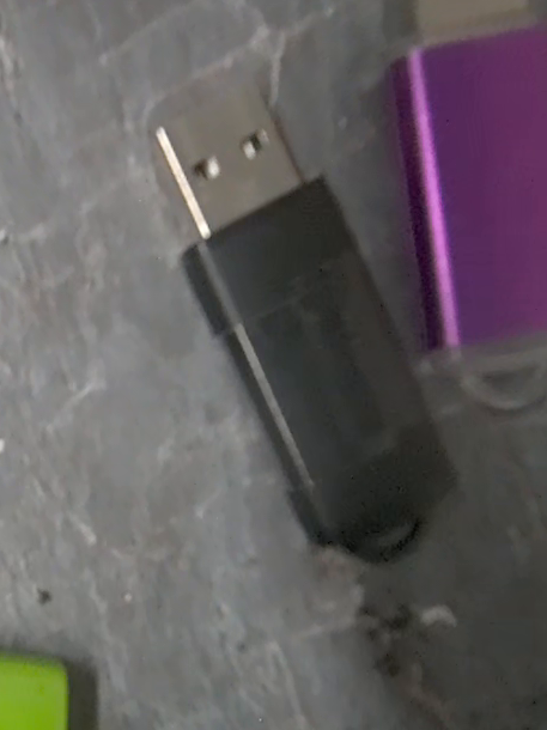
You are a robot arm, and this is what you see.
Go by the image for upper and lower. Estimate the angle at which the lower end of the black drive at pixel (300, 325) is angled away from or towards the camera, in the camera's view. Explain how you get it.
Ends: lower (403, 555); upper (197, 93)
Axis, upper to lower (right, down, forward): x=0.43, y=0.90, z=-0.02
Result: 3 degrees towards.

